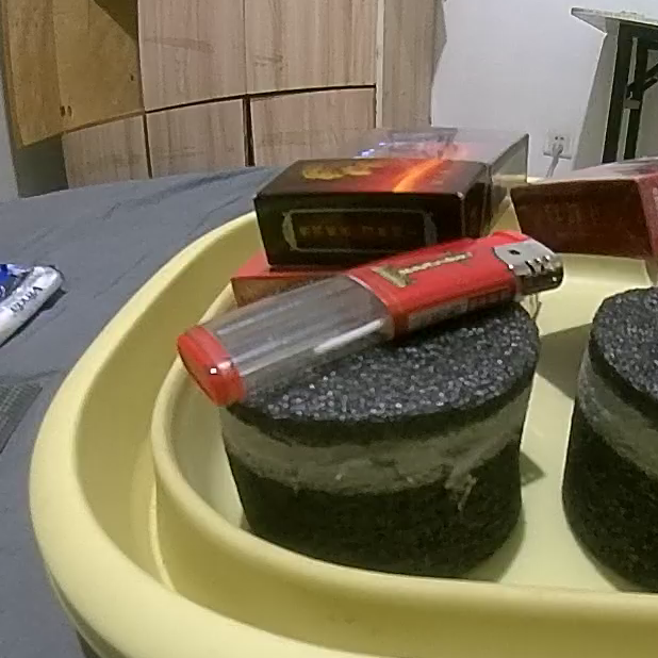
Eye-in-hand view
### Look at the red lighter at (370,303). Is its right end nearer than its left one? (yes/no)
no

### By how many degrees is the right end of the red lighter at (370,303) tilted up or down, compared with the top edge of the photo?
up by 19°

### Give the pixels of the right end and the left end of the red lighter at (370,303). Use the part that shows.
(557,250) and (189,378)

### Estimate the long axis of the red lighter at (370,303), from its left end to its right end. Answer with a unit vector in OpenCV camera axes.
[0.87, -0.34, 0.35]

